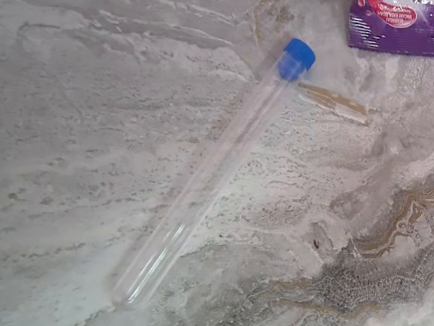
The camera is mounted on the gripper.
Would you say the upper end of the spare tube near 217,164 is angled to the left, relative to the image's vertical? No.
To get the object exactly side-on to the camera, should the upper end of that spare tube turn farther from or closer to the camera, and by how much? Turn it 12 degrees closer to the camera.
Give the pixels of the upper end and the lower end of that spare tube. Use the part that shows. 302,40 and 122,306
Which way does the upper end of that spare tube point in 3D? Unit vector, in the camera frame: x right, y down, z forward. (0.53, -0.83, 0.19)
